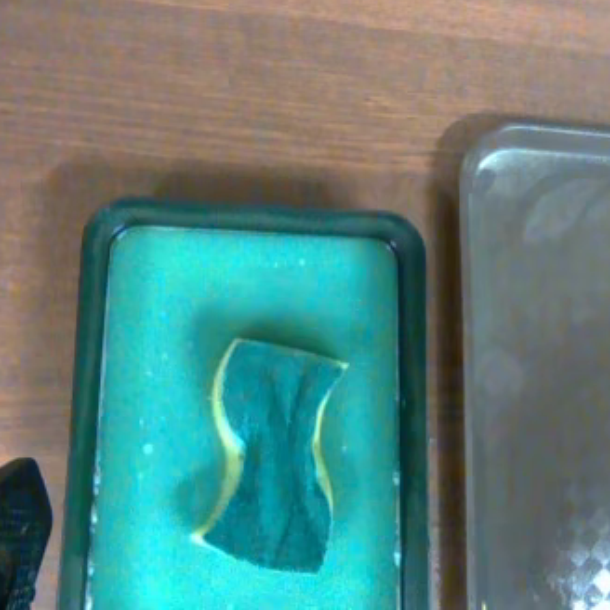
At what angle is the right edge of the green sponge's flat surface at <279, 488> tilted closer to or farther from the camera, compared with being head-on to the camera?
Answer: 6° farther
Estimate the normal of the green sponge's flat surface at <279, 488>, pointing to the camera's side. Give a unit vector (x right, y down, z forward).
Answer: [0.14, -0.15, -0.98]
